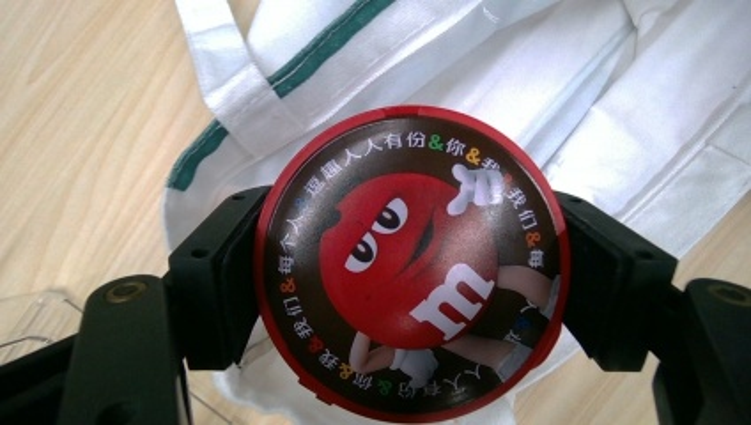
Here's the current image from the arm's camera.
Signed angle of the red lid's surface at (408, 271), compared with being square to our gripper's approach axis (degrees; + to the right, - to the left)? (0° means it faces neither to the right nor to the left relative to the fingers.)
-2
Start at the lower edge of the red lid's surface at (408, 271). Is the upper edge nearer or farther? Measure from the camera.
nearer
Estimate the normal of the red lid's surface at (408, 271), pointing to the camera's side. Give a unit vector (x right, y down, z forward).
(-0.03, 0.07, -1.00)
